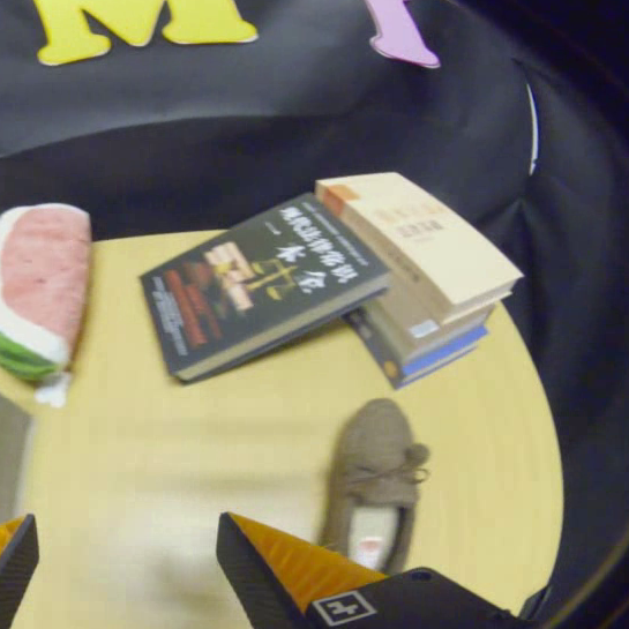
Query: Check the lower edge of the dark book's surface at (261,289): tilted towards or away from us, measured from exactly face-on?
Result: Towards
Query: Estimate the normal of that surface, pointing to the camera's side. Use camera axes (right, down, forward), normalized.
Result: x=-0.11, y=-0.50, z=-0.86
